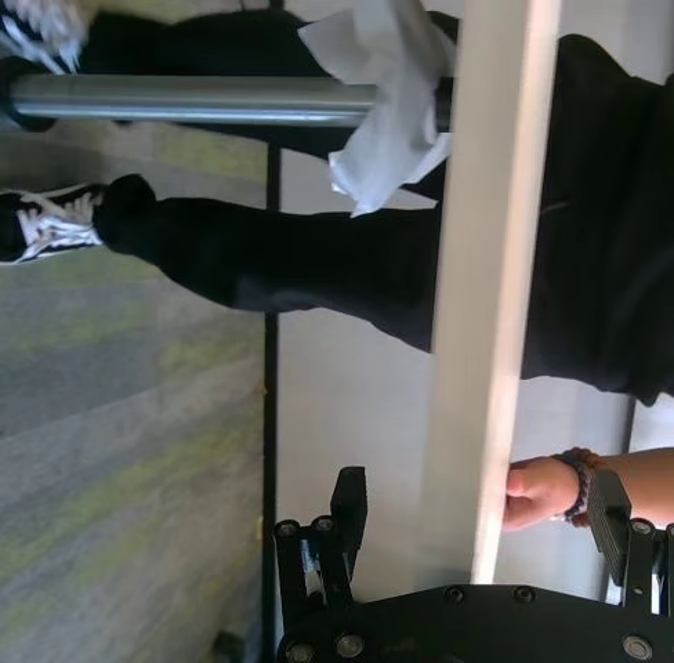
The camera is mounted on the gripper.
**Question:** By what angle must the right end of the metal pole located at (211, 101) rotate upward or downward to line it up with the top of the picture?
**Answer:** turn it upward by 2°

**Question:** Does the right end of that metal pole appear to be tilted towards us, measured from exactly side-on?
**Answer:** yes

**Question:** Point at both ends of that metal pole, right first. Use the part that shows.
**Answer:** (375, 105) and (8, 94)

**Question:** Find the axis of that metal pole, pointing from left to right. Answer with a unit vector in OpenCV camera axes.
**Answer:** [0.90, 0.13, -0.41]

